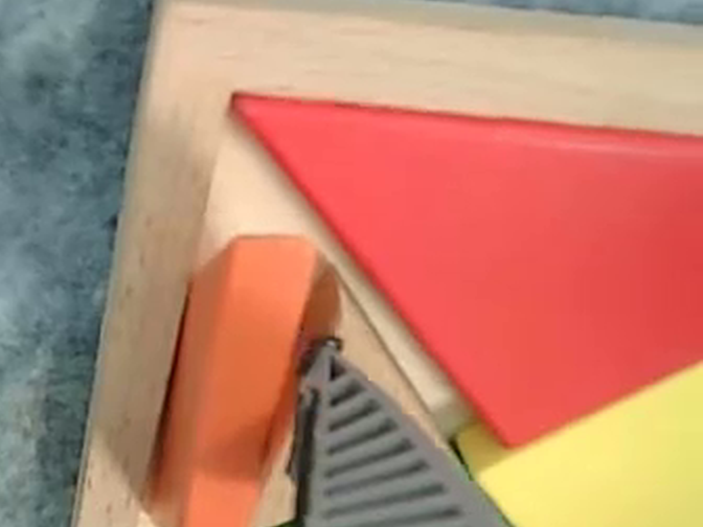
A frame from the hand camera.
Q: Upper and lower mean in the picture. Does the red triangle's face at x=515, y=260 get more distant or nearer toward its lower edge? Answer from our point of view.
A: More distant
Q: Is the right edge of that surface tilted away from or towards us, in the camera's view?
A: Away from us
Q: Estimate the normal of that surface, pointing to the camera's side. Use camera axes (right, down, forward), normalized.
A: x=0.21, y=0.55, z=-0.81
